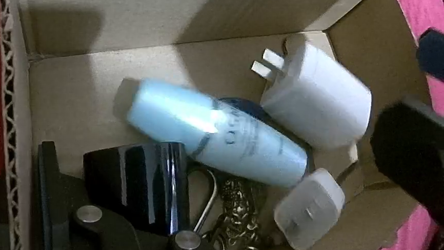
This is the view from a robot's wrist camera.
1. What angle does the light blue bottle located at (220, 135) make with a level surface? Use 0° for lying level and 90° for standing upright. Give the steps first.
Ends: left (134, 95); right (303, 175)
Axis, right to left (right, down, forward): (-0.84, -0.39, -0.39)
Up: (0.49, -0.21, -0.85)
Result: 0°
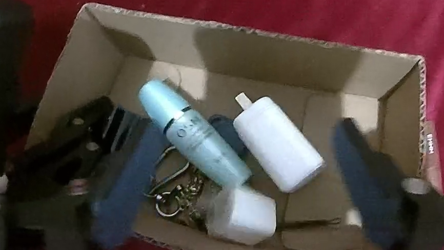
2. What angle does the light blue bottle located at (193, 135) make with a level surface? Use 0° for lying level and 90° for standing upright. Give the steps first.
Ends: lower (241, 187); upper (147, 81)
Axis, upper to lower (right, down, forward): (0.65, 0.69, -0.31)
Up: (-0.17, -0.21, -0.96)
Result: 2°
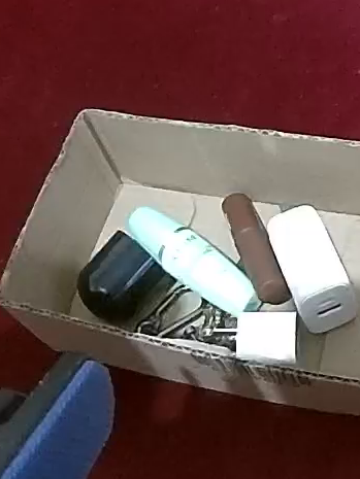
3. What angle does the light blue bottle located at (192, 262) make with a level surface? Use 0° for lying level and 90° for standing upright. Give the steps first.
Ends: right (256, 308); left (130, 213)
Axis, left to right (right, down, forward): (0.72, 0.53, -0.45)
Up: (-0.29, -0.46, -0.84)
Result: 4°
